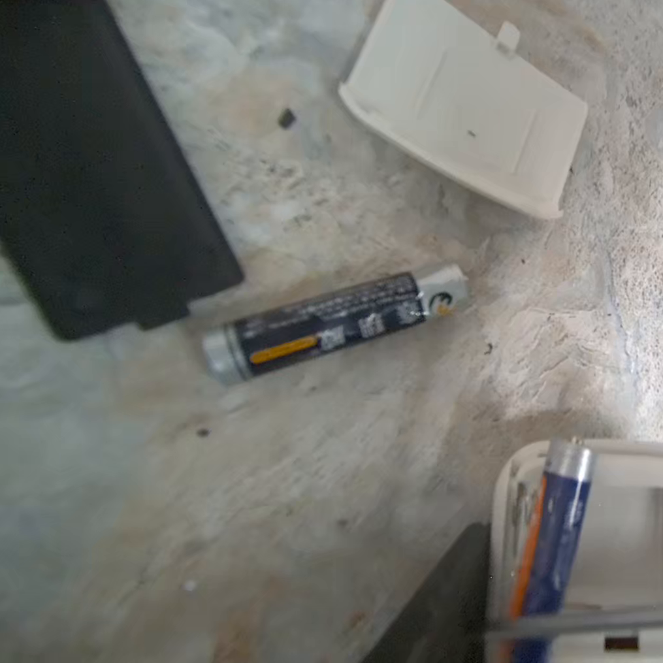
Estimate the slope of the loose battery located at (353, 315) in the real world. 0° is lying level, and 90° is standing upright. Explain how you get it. Ends: left (207, 362); right (466, 279)
Axis, right to left (right, down, forward): (-0.95, 0.32, -0.01)
Up: (0.00, 0.01, -1.00)
Result: 1°
